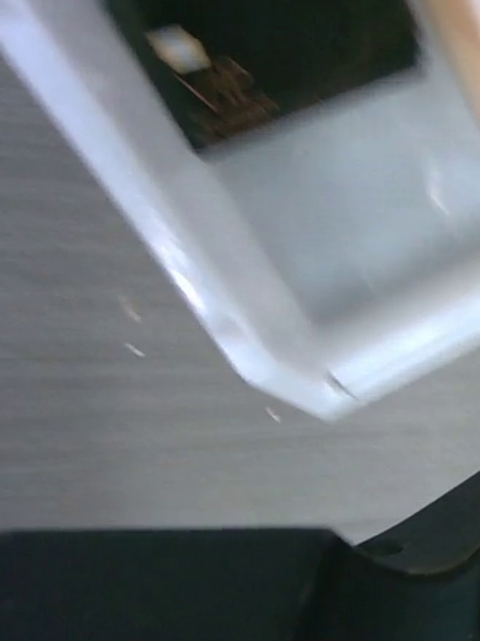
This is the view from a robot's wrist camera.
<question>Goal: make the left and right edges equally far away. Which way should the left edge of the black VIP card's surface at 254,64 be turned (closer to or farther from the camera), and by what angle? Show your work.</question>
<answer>Normal (right, down, forward): (-0.12, 0.30, -0.95)
Result: Turn it closer to the camera by 6 degrees</answer>
